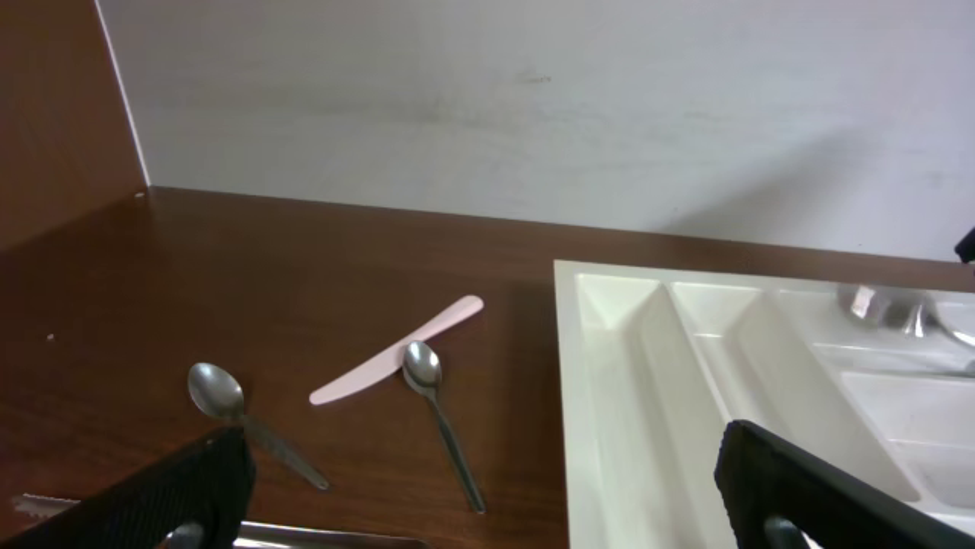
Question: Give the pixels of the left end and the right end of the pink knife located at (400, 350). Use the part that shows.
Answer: (314, 408) and (479, 296)

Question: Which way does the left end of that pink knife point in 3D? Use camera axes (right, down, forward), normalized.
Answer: x=-0.60, y=0.39, z=-0.70

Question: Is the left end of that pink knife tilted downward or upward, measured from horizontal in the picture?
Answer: down

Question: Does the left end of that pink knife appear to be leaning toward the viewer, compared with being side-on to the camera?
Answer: yes

